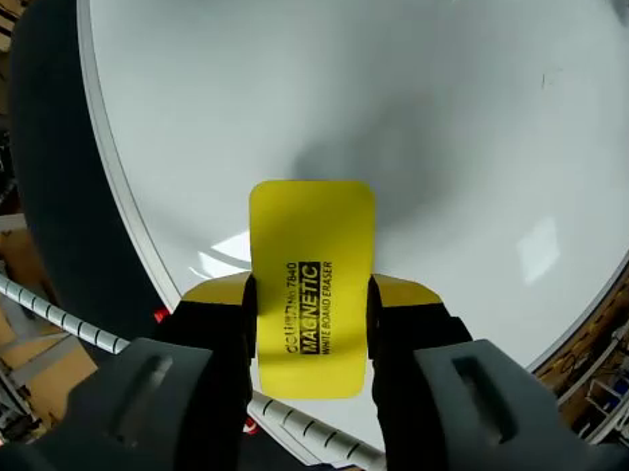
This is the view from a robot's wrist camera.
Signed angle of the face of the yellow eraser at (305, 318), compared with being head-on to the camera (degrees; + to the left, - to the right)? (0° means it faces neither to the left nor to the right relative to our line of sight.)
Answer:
-1
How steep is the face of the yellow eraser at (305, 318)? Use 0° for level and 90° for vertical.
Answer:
3°
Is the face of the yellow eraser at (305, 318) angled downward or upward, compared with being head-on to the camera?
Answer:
Down
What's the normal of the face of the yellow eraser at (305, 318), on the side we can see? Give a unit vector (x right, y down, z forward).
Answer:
(0.04, 0.19, -0.98)
